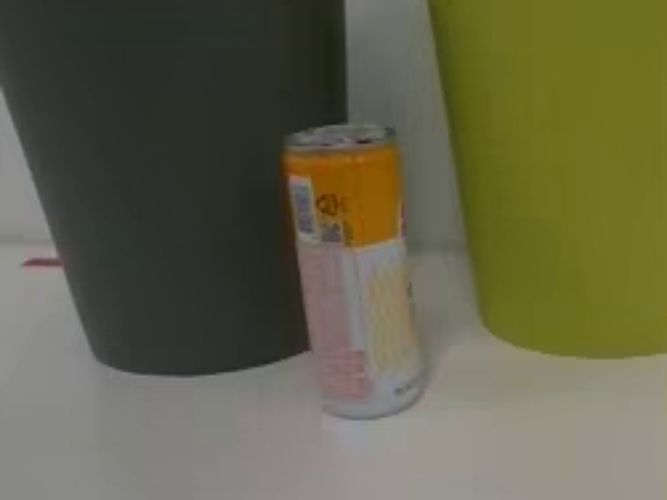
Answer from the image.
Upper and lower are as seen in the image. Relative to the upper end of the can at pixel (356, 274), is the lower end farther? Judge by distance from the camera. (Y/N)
Y
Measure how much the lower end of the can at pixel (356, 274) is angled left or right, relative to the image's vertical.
8 degrees right.
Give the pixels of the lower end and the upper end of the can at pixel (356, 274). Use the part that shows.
(376, 418) and (335, 125)
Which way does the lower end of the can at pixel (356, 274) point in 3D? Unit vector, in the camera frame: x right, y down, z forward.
[0.13, 0.95, 0.30]
